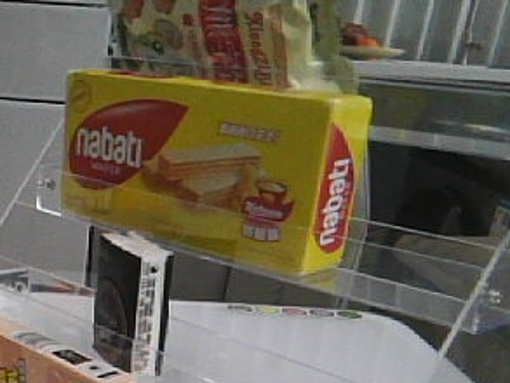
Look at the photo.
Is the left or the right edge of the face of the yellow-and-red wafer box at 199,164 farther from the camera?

Left.

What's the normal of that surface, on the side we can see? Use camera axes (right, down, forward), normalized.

x=-0.57, y=0.06, z=-0.82

